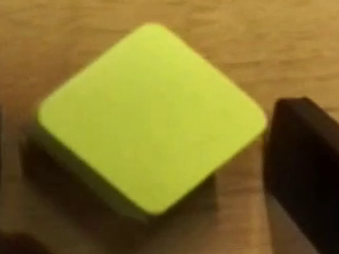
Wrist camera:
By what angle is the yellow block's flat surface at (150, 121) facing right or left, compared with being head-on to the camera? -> Right by 12 degrees
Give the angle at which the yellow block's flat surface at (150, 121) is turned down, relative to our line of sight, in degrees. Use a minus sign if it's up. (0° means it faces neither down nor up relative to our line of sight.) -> -7
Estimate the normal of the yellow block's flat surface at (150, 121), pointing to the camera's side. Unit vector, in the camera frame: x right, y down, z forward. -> (0.23, -0.12, -0.97)
